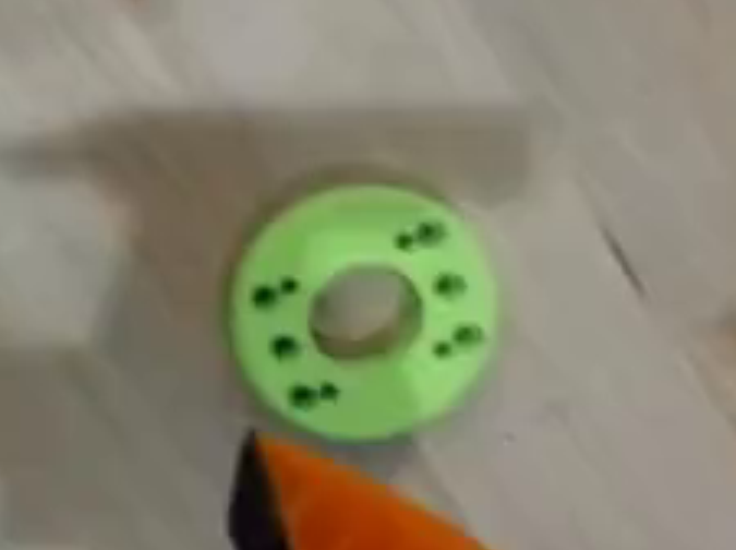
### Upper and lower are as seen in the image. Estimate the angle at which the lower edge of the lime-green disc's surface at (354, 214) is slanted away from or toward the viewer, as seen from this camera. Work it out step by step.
Normal (right, down, forward): [0.21, 0.10, -0.97]
Result: 3 degrees away

